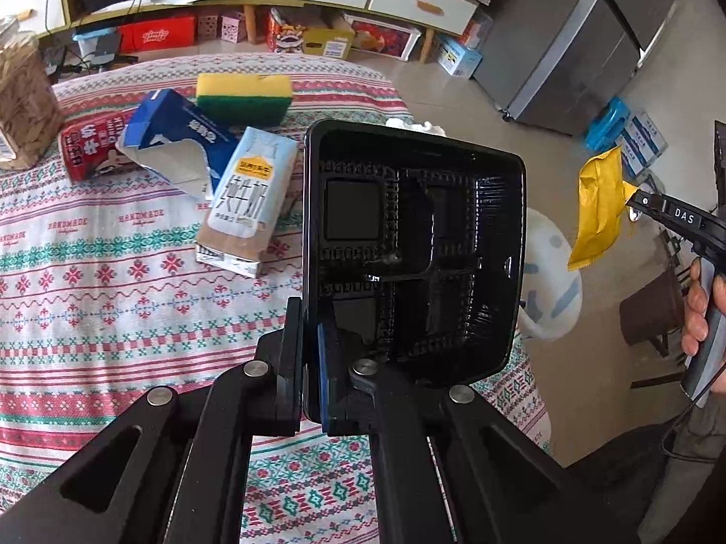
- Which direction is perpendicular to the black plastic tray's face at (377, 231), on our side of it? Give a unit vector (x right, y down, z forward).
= [0.40, 0.19, -0.90]
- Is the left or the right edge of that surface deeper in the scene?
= right
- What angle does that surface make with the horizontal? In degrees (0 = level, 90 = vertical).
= 33 degrees
